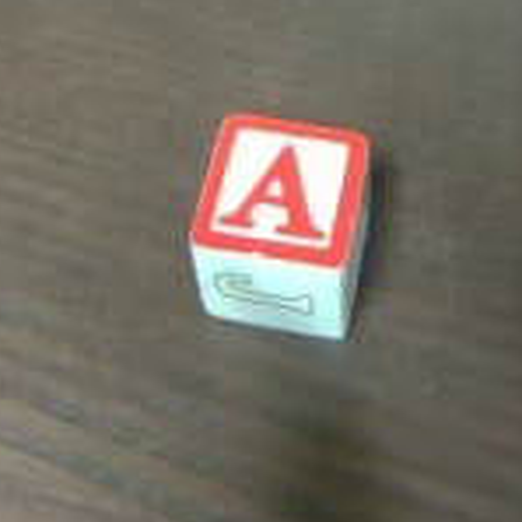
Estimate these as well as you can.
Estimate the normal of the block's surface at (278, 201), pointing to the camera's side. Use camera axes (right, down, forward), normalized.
(-0.11, -0.44, -0.89)
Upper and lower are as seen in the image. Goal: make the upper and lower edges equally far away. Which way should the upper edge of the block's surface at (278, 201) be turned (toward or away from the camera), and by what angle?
turn it toward the camera by 29°
